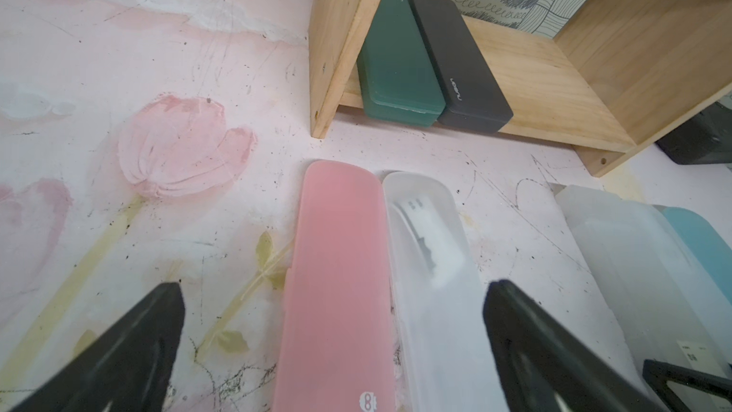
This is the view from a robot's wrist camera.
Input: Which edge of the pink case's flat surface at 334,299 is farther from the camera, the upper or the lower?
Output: The upper edge.
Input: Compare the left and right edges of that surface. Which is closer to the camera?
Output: The left edge.
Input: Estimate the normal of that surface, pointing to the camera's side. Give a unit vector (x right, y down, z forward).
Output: x=0.37, y=-0.47, z=-0.80
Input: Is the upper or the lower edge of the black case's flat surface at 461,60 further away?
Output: The upper edge.
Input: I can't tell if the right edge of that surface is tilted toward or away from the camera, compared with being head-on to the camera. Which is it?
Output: Away from the camera.
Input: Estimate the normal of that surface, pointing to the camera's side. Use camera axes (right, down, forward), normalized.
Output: x=0.35, y=-0.45, z=-0.82
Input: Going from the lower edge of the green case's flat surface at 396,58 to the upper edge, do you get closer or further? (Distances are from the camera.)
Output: Further.
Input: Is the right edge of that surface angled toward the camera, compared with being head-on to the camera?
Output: No.
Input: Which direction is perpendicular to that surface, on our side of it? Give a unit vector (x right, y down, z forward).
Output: x=0.34, y=-0.44, z=-0.83
